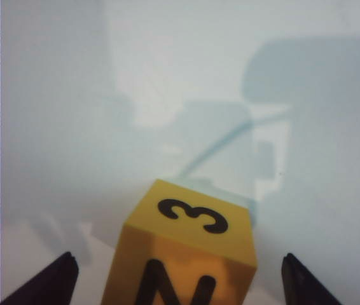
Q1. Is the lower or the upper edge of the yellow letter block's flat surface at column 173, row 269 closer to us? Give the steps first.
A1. Normal (right, down, forward): (-0.13, 0.17, -0.98)
Result: The upper edge.

